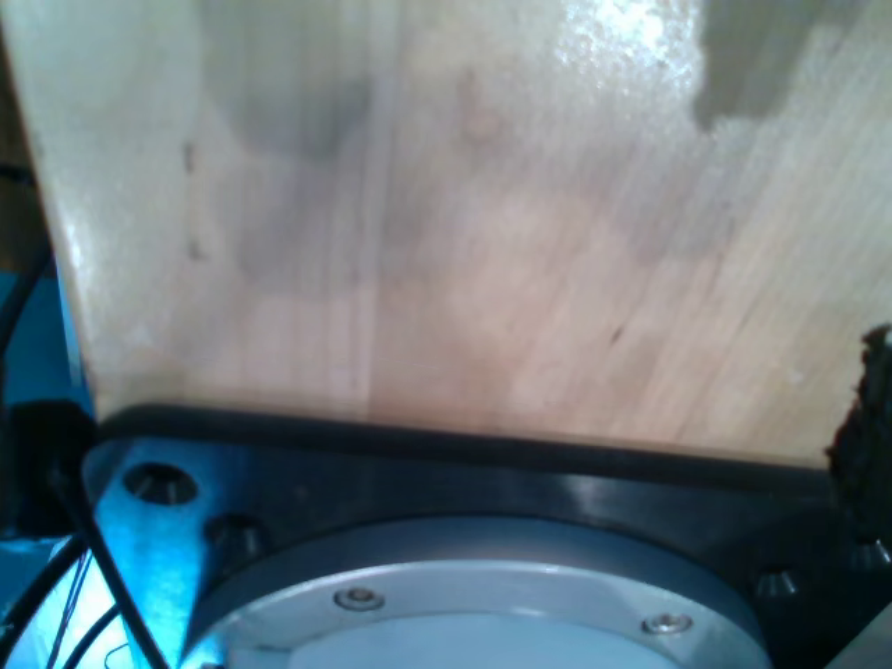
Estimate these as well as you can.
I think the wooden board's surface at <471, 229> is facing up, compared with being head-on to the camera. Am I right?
No

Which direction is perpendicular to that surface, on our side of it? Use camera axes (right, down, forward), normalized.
[-0.01, 0.69, -0.72]

